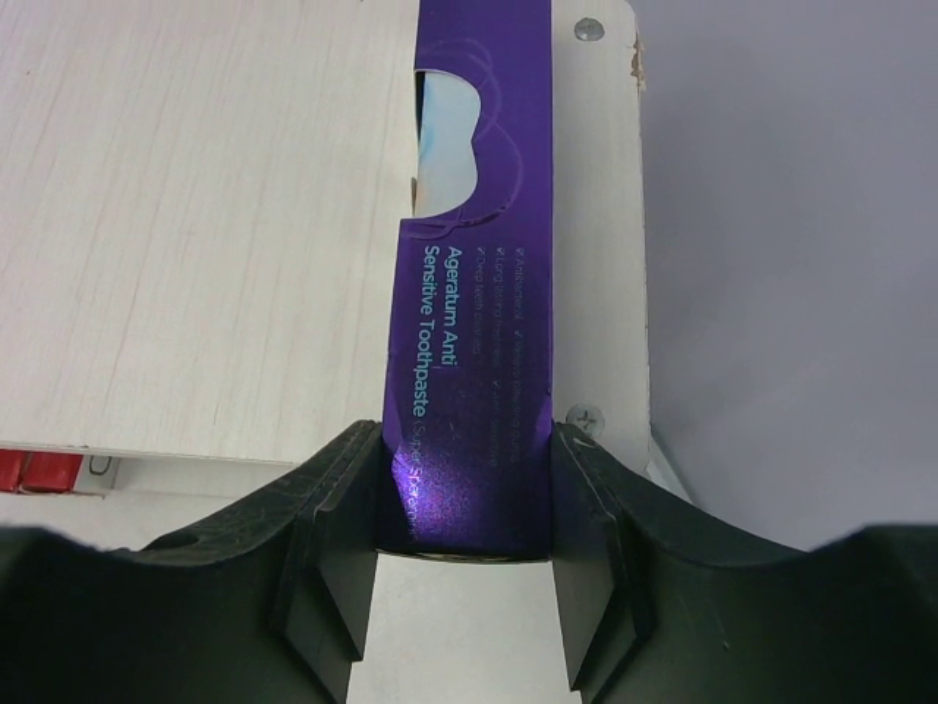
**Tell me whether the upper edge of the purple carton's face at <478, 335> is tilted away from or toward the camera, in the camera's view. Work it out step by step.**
Normal (right, down, forward): (-0.03, -0.32, -0.95)
Result: away

